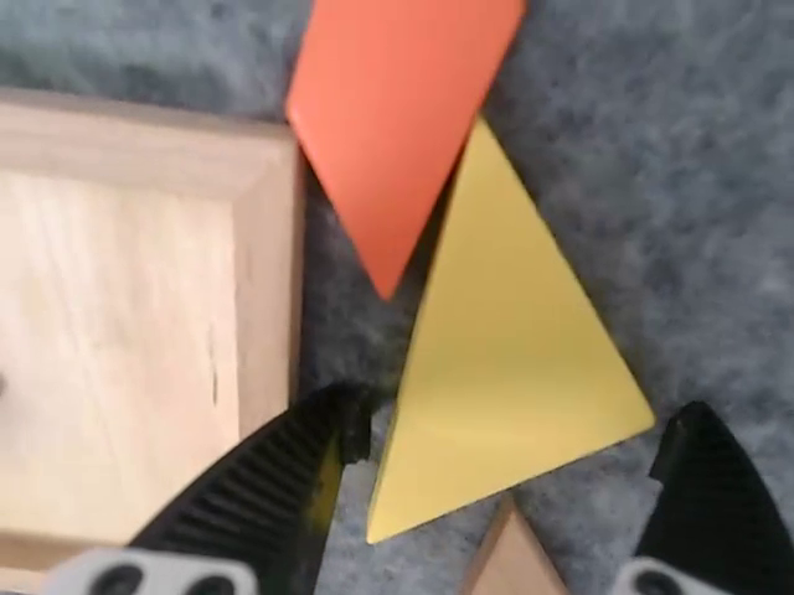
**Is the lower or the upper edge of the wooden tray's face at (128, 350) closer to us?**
Upper.

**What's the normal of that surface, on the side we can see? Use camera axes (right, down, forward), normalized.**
(-0.05, 0.48, -0.87)

